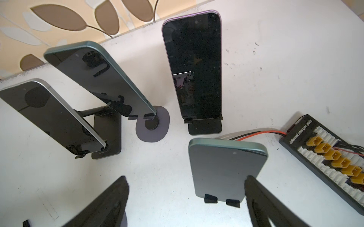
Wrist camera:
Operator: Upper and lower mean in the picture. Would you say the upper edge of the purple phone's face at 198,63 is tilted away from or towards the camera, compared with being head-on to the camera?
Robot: Towards the camera.
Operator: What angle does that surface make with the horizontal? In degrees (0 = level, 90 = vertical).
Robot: 58 degrees.
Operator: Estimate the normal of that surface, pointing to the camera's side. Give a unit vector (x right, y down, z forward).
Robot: [-0.09, 0.63, -0.77]
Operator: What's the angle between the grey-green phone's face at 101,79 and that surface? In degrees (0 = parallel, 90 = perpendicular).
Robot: 24 degrees.
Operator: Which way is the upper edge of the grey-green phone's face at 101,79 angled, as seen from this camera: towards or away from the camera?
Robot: Towards the camera.
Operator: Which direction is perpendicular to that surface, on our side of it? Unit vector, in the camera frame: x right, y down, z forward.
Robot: [-0.06, 0.90, -0.44]
